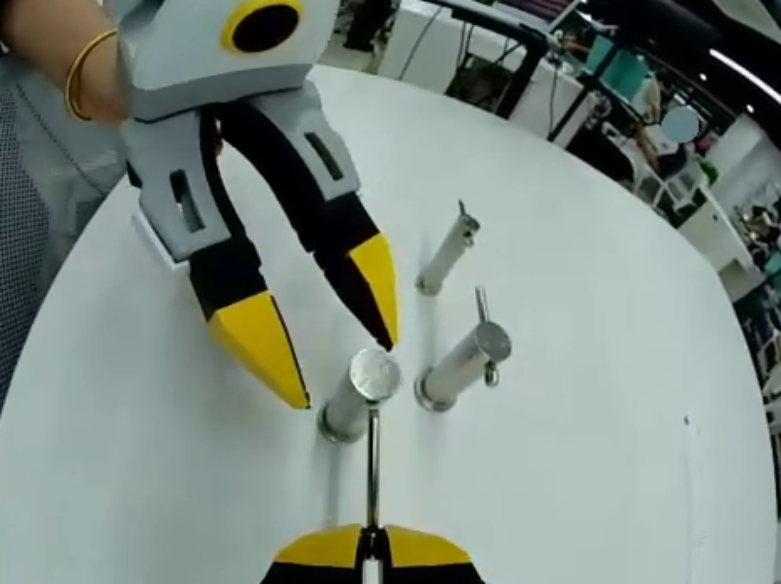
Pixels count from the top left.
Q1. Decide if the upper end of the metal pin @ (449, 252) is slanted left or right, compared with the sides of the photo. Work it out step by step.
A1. Ends: upper (476, 212); lower (422, 292)
Result: right

